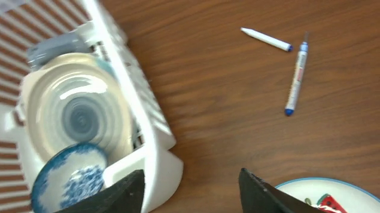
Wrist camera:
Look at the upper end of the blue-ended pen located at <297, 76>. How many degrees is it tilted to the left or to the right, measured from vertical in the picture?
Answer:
12° to the right
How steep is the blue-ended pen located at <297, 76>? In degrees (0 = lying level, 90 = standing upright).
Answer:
1°
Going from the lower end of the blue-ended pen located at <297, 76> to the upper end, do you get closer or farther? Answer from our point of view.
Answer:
Farther
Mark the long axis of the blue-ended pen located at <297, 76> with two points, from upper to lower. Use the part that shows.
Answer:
<307, 32> and <289, 116>
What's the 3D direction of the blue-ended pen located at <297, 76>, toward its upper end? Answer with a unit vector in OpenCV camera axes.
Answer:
(0.25, -0.94, 0.24)
